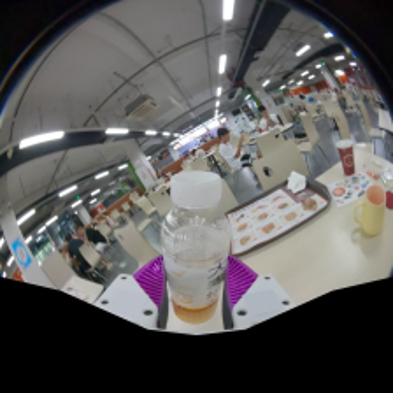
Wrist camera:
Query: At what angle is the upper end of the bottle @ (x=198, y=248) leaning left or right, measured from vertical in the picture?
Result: 2° right
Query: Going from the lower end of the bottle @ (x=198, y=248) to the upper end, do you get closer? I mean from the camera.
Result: yep
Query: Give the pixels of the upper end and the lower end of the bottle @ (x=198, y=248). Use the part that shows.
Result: (x=200, y=171) and (x=195, y=323)
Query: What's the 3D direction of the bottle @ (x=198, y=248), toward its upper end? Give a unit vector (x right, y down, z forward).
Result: x=0.02, y=-0.98, z=-0.22
